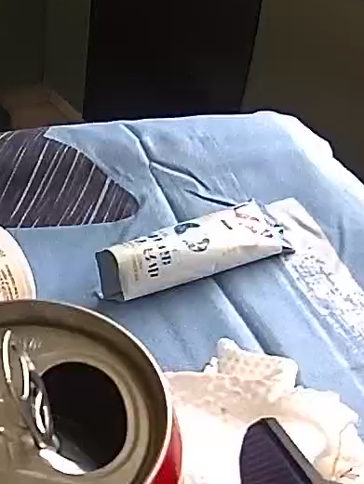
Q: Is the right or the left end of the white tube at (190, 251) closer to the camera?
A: The left end
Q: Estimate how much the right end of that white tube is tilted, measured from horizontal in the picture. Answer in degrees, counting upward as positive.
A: 19
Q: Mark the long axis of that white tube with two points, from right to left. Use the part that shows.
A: (281, 219) and (98, 282)
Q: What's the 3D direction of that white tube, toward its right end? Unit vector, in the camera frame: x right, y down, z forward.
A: [0.74, -0.24, 0.63]
